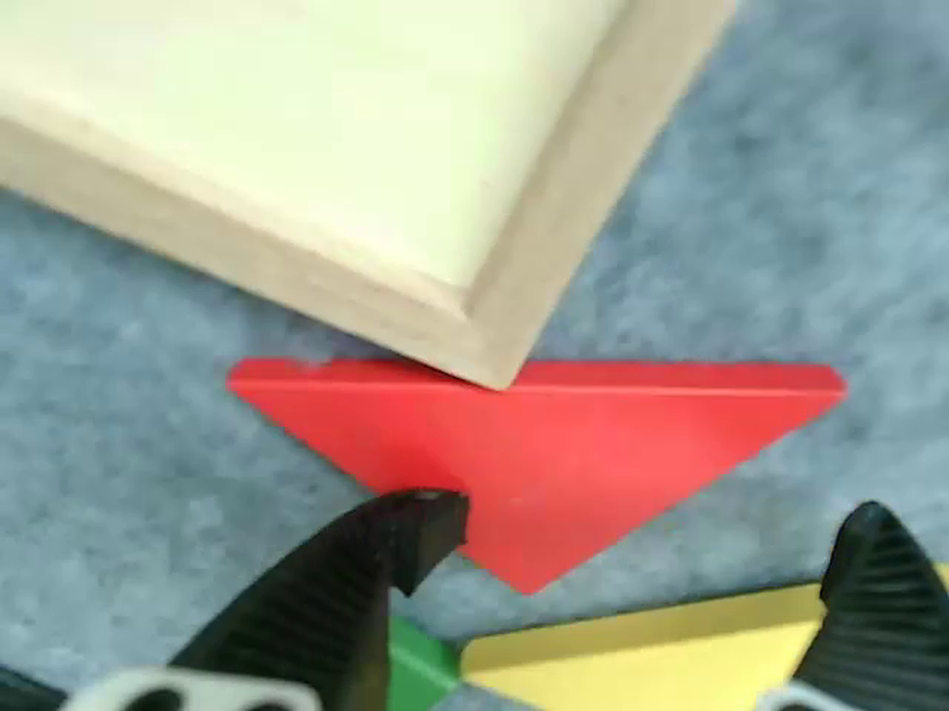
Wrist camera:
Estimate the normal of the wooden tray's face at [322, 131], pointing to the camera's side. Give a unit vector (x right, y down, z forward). (-0.09, 0.55, -0.83)
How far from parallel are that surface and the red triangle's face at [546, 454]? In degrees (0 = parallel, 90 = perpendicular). 3°.
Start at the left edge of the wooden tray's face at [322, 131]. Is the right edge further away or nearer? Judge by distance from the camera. Nearer.
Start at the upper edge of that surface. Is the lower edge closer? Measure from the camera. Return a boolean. False
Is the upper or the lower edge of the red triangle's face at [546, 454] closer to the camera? Upper.
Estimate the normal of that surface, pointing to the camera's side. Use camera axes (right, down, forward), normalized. (-0.09, 0.59, -0.80)
